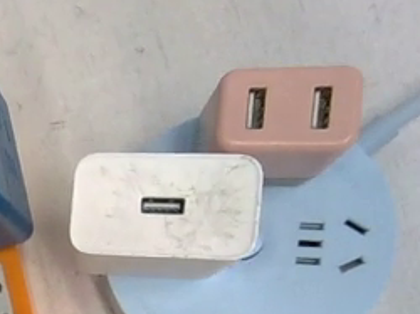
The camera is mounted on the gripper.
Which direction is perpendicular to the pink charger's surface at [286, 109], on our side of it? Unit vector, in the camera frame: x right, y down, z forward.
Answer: (0.15, -0.28, -0.95)
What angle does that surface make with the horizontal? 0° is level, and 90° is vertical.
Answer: 1 degree
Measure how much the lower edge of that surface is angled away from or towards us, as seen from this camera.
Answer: 20 degrees towards
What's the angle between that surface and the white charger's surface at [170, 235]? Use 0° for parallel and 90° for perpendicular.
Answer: 1 degree
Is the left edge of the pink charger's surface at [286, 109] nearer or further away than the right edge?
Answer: nearer
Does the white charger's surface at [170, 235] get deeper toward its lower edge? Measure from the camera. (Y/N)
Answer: N
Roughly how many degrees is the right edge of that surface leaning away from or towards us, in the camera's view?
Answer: 7 degrees away
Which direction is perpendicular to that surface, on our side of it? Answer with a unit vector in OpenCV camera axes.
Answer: (0.16, -0.27, -0.95)
